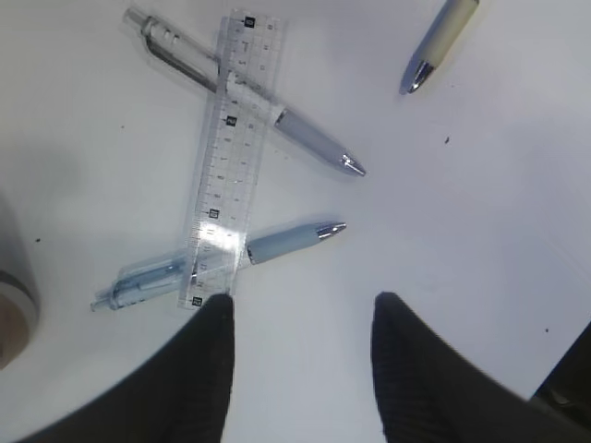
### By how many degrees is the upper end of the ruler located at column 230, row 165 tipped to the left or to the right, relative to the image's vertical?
Right by 10°.

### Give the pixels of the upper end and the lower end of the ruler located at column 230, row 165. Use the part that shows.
column 257, row 13 and column 203, row 310

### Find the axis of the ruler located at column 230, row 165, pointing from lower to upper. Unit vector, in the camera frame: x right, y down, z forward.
(0.20, -0.96, -0.20)

